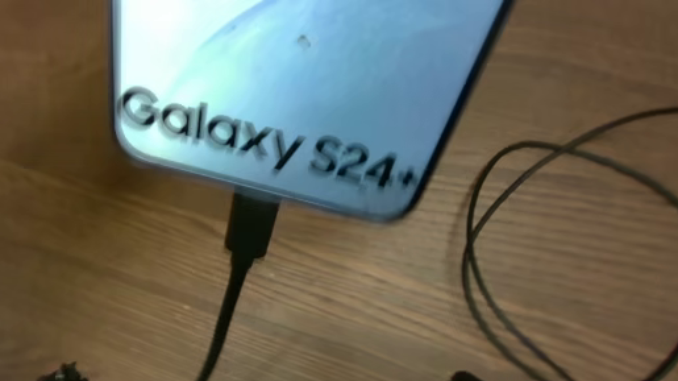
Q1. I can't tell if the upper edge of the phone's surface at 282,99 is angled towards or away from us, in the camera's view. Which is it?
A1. towards

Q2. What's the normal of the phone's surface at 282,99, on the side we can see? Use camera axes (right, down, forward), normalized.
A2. x=-0.02, y=0.43, z=-0.90

